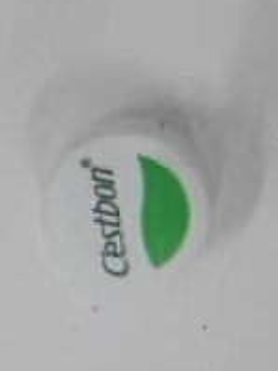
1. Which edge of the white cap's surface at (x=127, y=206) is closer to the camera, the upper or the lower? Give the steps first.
Normal (right, down, forward): x=-0.13, y=0.32, z=-0.94
Result: upper
